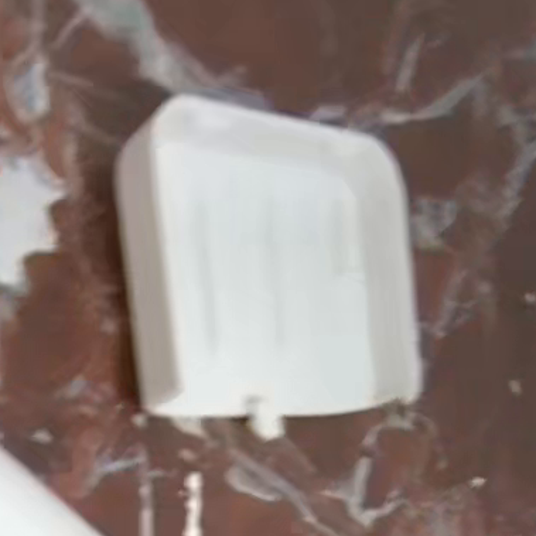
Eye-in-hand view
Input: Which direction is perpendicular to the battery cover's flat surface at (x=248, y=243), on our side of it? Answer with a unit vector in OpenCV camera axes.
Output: x=0.75, y=-0.18, z=-0.63
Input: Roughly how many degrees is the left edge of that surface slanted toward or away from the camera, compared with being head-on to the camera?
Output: Toward by 49 degrees
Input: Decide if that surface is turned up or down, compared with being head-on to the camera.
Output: Up
